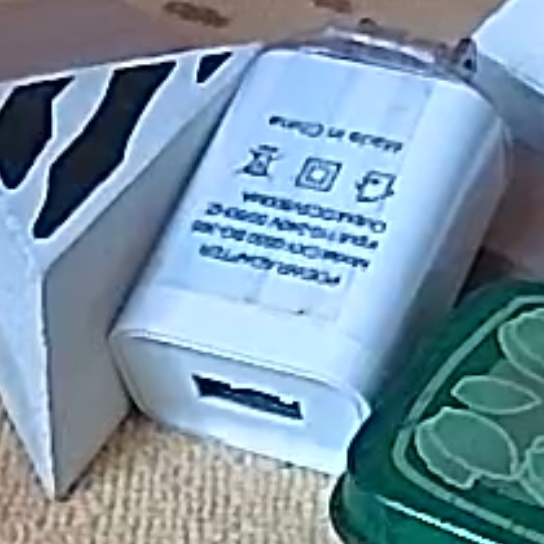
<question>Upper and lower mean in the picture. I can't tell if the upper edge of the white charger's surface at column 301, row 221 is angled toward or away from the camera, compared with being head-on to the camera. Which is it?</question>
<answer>Away from the camera.</answer>
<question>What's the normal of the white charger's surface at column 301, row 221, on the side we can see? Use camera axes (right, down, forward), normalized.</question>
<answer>(-0.11, -0.59, -0.80)</answer>
